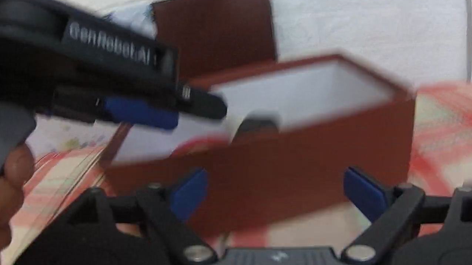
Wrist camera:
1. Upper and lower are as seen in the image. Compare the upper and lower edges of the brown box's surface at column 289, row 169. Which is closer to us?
upper
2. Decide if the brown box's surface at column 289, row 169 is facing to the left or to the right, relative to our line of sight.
right
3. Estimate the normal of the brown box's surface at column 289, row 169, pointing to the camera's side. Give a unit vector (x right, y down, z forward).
x=0.09, y=0.50, z=-0.86
